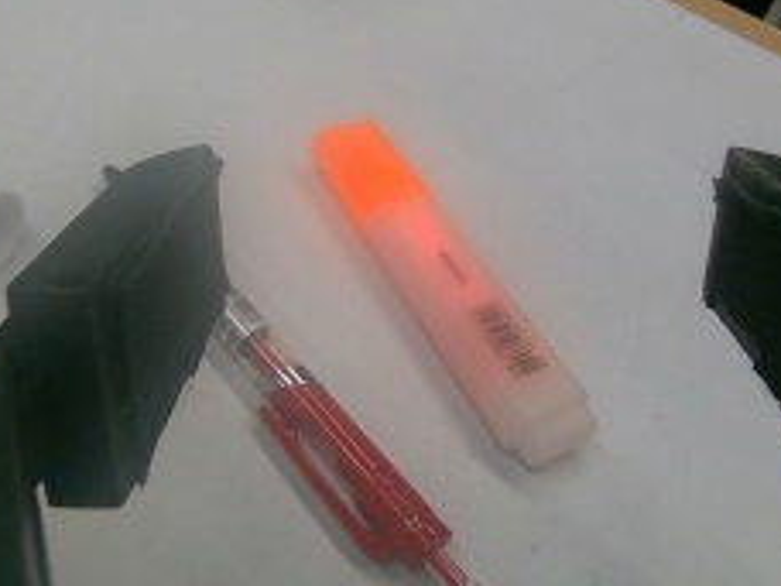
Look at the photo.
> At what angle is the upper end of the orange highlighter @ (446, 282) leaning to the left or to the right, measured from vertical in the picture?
left by 35°
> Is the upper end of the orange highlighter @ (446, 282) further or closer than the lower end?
further
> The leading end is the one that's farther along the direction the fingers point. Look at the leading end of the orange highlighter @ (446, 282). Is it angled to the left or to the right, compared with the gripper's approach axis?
left
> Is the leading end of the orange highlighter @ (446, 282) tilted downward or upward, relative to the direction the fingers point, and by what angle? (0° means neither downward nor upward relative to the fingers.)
up by 29°
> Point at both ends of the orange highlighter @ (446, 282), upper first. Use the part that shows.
(334, 121) and (566, 455)
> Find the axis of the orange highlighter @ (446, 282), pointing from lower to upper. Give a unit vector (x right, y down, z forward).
(-0.46, -0.73, 0.50)
